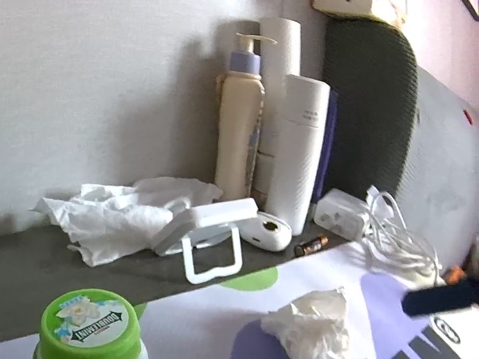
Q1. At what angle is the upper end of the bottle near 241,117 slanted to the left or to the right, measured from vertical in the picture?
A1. Right by 5°

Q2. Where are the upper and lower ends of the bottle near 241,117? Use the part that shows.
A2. 245,33 and 231,202

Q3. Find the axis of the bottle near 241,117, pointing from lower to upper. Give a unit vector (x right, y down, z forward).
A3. x=0.16, y=-0.98, z=-0.13

